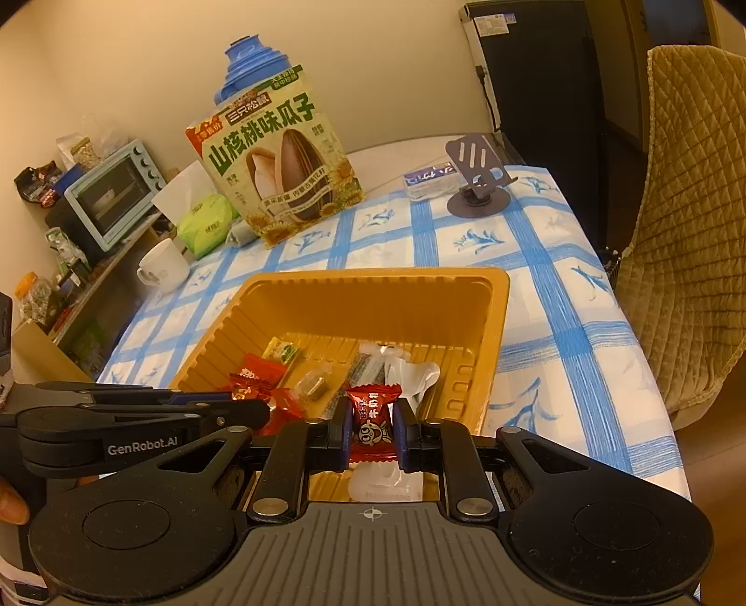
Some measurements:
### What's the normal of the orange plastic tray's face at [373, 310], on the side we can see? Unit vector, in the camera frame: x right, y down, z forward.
(-0.44, 0.50, -0.75)

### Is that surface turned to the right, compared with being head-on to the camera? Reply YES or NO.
NO

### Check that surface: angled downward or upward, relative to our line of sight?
down

